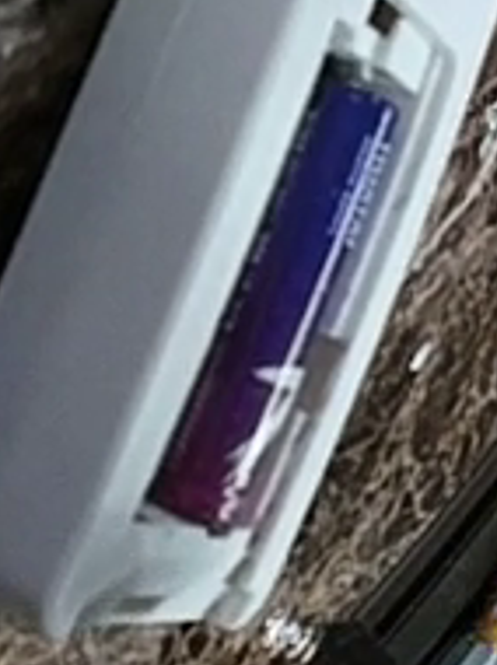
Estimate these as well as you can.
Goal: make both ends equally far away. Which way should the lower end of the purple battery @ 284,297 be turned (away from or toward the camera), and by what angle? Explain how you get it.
Ends: lower 191,522; upper 371,69
Axis, upper to lower (right, down, forward): [-0.37, 0.93, -0.01]
Result: Turn it away from the camera by 3 deg
